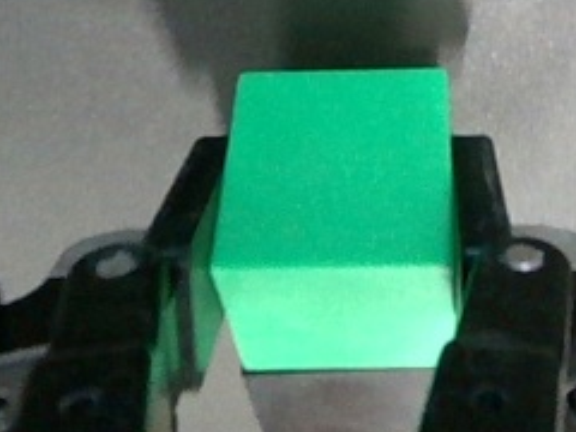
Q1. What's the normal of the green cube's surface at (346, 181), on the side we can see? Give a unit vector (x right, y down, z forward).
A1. (-0.10, -0.47, -0.88)

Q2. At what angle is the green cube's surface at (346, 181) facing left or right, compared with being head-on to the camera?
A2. left by 4 deg

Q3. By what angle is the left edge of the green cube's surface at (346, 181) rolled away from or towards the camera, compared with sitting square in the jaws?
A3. towards the camera by 1 deg

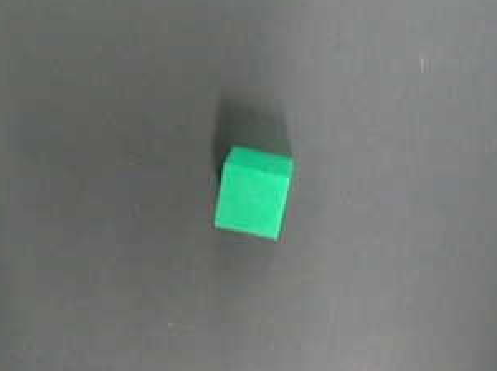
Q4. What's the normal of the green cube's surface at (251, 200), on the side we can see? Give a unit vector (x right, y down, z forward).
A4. (-0.16, 0.28, -0.95)

